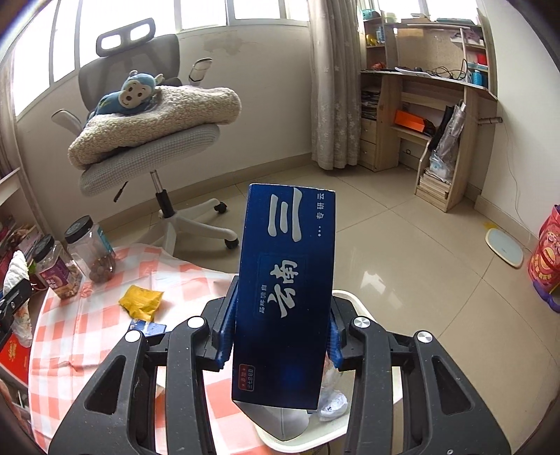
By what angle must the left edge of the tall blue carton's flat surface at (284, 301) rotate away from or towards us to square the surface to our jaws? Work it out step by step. Normal (right, down, forward): (-0.04, -0.19, -0.98)
Line between the fingertips: (1.00, 0.00, 0.00)
Result: Turn it towards us by 2 deg
